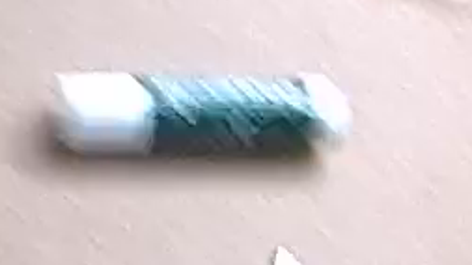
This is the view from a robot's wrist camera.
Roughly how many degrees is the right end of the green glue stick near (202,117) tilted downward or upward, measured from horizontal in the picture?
0°.
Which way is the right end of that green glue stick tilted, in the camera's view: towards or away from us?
Away from us.
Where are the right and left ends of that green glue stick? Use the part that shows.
(348,117) and (55,116)
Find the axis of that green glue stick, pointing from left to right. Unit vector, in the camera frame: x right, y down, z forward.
[0.94, 0.01, 0.34]
